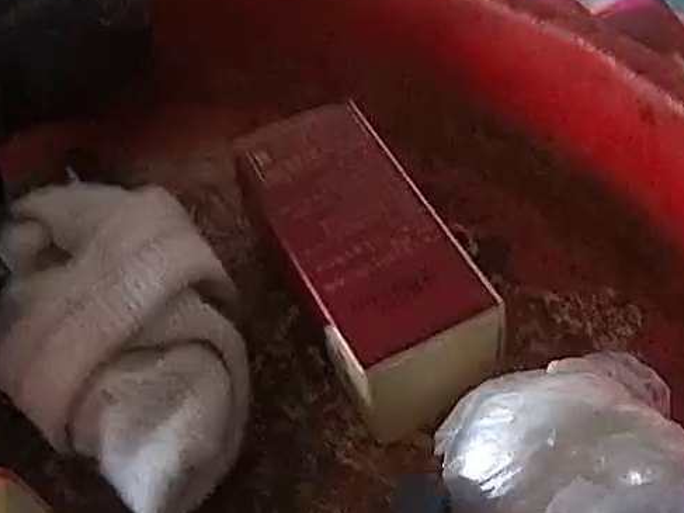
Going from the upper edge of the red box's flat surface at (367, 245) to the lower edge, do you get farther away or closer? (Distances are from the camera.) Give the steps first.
Normal (right, down, forward): x=-0.13, y=-0.61, z=-0.78
Result: closer

